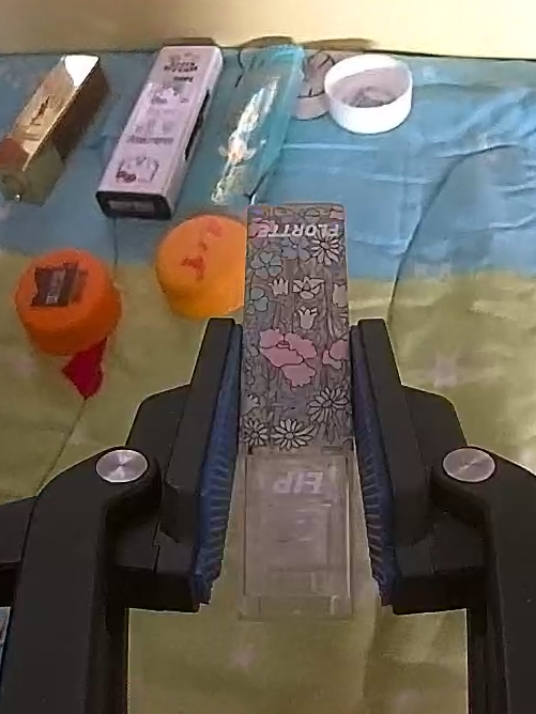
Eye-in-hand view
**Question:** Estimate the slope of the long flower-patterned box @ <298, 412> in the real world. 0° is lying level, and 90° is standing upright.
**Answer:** 13°

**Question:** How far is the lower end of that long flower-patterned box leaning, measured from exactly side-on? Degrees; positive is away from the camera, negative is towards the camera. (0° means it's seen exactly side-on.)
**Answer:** -9

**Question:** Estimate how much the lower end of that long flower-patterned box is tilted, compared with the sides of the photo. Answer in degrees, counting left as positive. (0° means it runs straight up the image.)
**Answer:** 0

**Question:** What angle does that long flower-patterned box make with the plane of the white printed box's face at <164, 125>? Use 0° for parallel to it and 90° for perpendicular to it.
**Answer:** 13°

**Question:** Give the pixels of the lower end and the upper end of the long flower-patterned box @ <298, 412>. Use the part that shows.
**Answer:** <297, 617> and <300, 204>

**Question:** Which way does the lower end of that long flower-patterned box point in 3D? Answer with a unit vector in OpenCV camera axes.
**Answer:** [-0.02, 0.97, -0.22]

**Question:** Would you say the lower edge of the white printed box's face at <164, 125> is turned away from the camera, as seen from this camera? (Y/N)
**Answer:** N

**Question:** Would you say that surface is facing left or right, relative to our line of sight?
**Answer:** left

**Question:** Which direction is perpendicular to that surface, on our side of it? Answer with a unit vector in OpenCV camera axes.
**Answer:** [-0.13, -0.44, -0.89]

